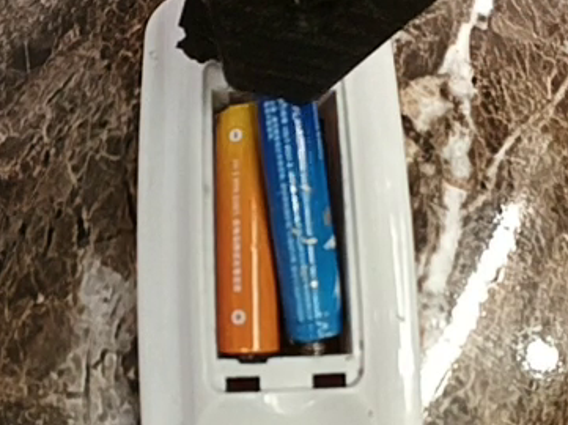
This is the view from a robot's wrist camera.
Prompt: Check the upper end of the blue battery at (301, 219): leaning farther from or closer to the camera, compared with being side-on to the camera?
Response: Farther from the camera

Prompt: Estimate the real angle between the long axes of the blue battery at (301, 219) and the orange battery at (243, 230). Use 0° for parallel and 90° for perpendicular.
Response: 5 degrees

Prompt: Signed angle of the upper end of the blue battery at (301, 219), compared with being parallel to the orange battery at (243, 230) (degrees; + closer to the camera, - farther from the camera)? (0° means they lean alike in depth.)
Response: 4

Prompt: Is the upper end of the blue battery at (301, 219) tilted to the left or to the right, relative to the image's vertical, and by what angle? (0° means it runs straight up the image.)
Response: To the left by 8 degrees

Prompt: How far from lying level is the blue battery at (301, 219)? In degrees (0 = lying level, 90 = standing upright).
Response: 4 degrees

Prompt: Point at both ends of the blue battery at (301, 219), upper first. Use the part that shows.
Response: (283, 97) and (318, 342)

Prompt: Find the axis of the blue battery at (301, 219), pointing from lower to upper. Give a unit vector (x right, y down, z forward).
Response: [-0.13, -0.98, 0.17]

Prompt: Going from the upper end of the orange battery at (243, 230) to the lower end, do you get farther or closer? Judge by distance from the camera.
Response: Closer

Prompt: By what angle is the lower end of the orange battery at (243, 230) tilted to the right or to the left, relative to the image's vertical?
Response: To the right by 3 degrees

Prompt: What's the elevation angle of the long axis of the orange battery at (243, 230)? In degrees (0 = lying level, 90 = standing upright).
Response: 1 degree

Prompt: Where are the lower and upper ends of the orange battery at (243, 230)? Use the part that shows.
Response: (251, 355) and (236, 104)

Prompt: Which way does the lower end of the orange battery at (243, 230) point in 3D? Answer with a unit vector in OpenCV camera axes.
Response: [0.07, 0.97, -0.23]

